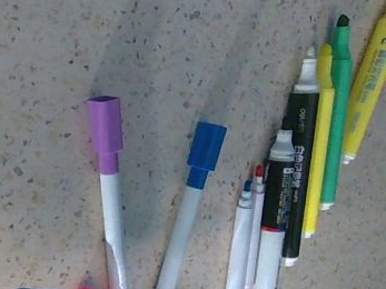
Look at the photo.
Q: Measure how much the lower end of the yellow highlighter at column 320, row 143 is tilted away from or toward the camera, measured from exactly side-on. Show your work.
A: Ends: lower column 309, row 238; upper column 331, row 44
Axis, upper to lower (right, down, forward): x=-0.02, y=0.98, z=0.18
Result: 10 degrees away from the camera
